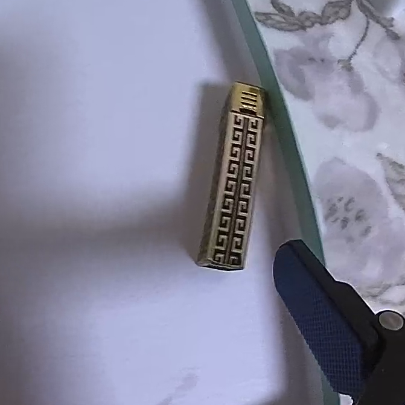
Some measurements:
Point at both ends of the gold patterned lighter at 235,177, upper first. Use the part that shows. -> 246,83 and 219,270
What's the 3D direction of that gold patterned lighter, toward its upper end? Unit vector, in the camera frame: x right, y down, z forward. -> [0.17, -0.96, 0.22]
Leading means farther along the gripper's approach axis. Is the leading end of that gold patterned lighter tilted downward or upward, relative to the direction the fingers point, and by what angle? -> 54° up
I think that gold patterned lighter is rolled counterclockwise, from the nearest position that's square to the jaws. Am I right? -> No
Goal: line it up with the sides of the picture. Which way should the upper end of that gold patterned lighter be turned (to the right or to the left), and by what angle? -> Turn it 8° left
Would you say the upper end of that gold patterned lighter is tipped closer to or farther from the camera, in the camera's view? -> Farther
